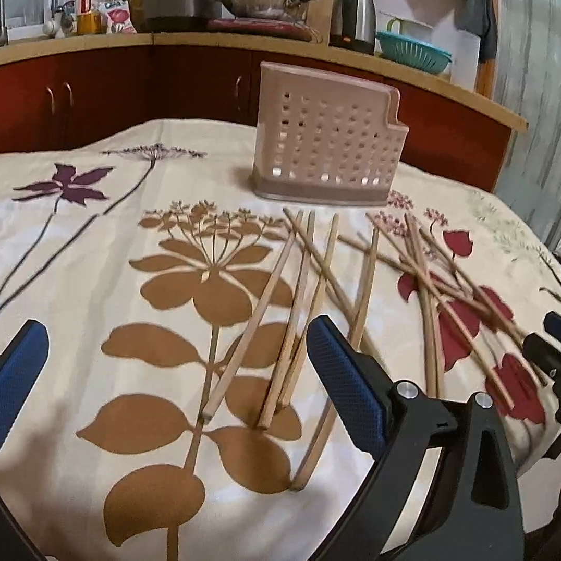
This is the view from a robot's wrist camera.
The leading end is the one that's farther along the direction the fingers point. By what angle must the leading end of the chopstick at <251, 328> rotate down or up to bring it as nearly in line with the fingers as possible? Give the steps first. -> Ends: upper <293, 230>; lower <202, 421>
Axis, lower to upper (right, down, forward): x=0.24, y=-0.61, z=0.76
Fingers: x=-0.32, y=-0.40, z=0.86
Result: Turn it down by 20 degrees.
